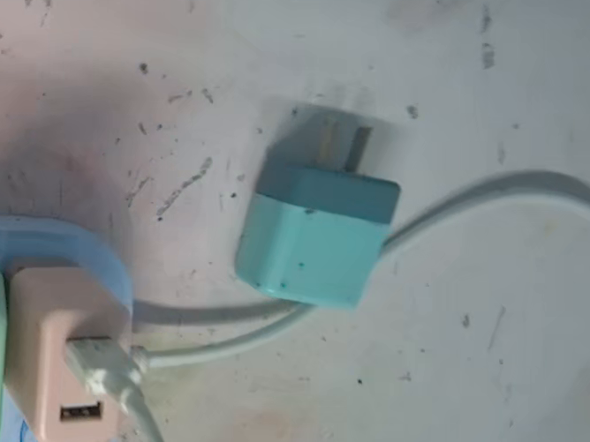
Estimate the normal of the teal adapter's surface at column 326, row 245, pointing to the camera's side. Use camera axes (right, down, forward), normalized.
[0.49, 0.20, -0.85]

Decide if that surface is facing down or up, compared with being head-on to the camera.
Down

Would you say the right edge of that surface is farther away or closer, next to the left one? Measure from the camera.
Farther away

